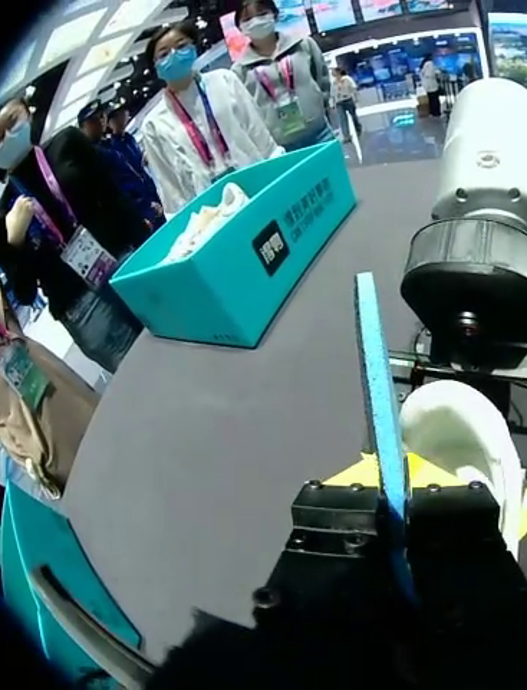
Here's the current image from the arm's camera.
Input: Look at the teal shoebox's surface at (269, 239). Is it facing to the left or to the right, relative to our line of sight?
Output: right
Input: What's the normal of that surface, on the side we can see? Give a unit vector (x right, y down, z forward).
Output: x=0.72, y=0.07, z=-0.69
